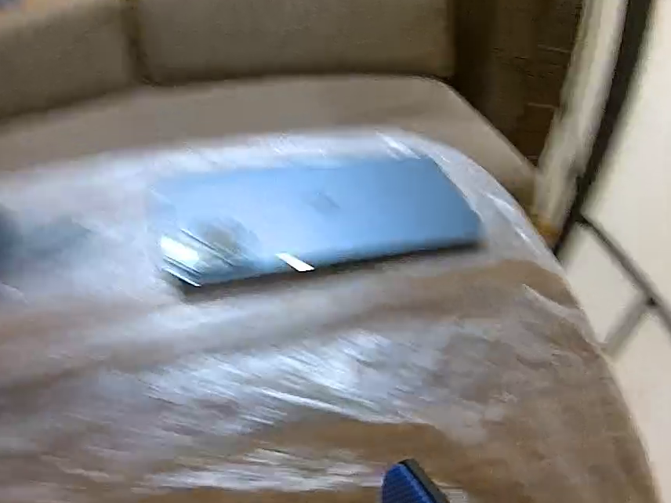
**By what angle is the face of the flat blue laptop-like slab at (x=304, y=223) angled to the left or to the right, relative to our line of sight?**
2 deg right

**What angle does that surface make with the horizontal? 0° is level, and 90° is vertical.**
0 deg

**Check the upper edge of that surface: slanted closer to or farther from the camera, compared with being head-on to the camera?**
farther

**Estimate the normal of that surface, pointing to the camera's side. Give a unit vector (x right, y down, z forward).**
x=0.08, y=-0.74, z=-0.67

